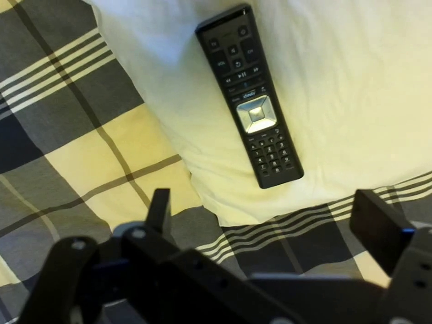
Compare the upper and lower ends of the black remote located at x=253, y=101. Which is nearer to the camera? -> Upper
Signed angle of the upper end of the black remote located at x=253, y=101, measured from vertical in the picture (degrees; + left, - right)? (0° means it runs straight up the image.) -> 22
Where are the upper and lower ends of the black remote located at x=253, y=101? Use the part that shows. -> x=219, y=14 and x=285, y=183
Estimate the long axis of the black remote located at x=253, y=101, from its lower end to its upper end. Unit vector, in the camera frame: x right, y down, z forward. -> x=-0.39, y=-0.79, z=-0.47
